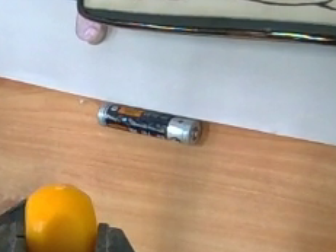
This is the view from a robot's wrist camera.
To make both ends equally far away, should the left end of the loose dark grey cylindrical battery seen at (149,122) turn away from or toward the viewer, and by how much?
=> Turn it 28° toward the viewer
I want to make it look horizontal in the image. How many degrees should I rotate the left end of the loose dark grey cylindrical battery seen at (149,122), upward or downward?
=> Turn it 12° down
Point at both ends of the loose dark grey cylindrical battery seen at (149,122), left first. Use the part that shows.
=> (98,112) and (202,133)
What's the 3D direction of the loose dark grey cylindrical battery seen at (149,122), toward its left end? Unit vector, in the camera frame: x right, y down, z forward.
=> (-0.87, -0.19, 0.45)
